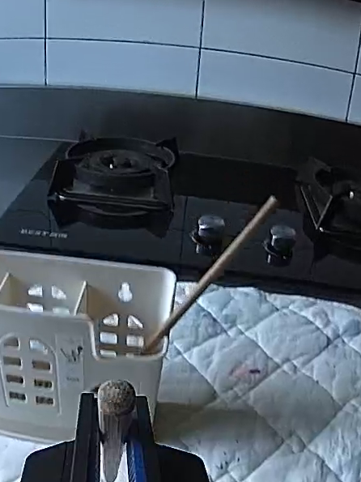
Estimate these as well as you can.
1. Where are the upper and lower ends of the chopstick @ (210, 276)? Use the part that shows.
(276, 197) and (142, 354)
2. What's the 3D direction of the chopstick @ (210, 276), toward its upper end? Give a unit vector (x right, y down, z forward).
x=0.61, y=-0.76, z=-0.22
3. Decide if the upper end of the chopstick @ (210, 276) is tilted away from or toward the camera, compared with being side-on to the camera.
toward
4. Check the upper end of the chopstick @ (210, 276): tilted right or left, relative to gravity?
right
